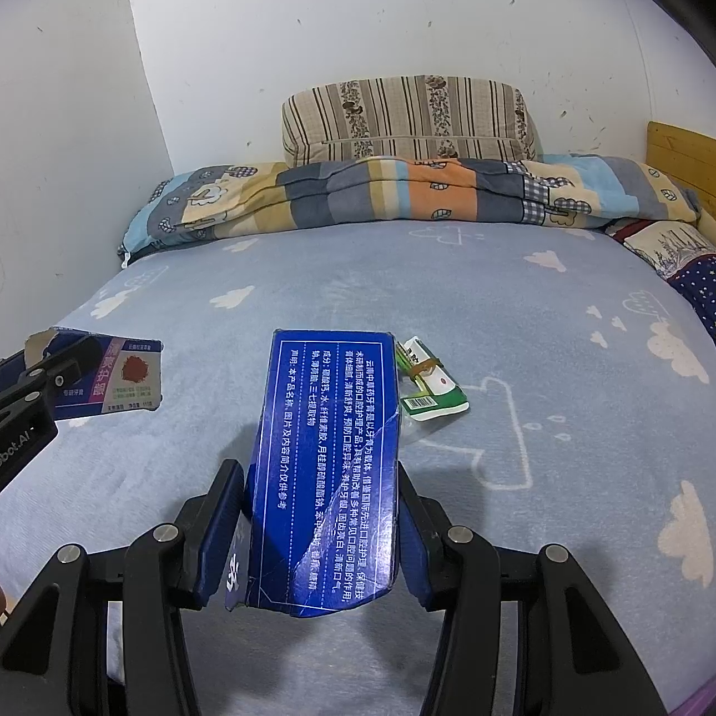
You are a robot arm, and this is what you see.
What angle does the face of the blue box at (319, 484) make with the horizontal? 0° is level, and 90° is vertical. 20°
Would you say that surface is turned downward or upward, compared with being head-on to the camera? up
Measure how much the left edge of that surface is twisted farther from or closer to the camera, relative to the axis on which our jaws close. 10° farther
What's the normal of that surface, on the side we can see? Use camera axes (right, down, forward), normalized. [-0.04, -0.53, -0.84]
